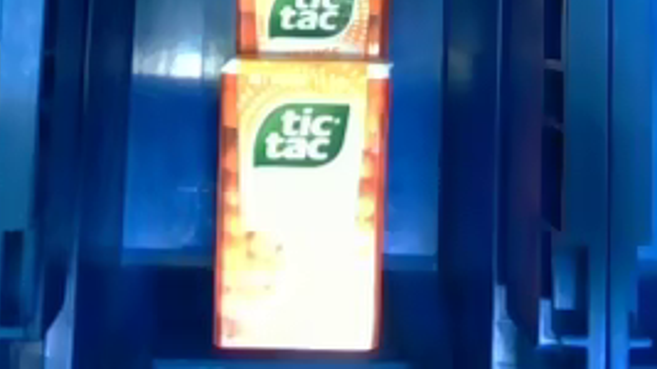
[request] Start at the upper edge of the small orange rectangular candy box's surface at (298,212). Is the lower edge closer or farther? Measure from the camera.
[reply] farther
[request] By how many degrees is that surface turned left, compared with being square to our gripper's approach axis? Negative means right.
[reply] -7
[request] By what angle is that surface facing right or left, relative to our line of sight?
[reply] 3 degrees right
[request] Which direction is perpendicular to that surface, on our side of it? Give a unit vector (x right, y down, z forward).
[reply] x=0.08, y=0.36, z=-0.93
